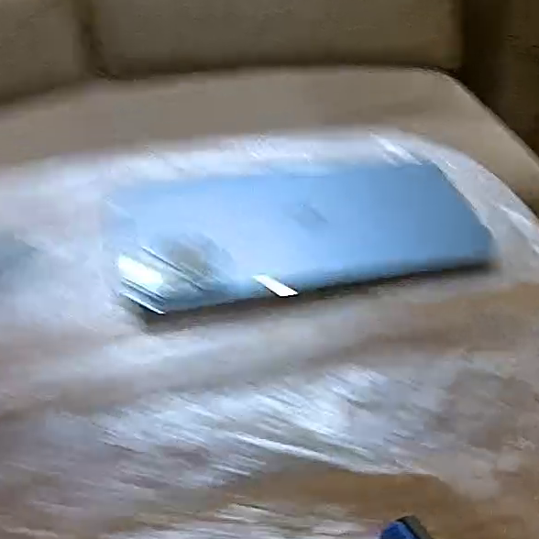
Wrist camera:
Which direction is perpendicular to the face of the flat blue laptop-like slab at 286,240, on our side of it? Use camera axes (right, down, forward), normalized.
x=0.01, y=-0.75, z=-0.67
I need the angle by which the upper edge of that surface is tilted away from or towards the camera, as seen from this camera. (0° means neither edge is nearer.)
away from the camera by 51°
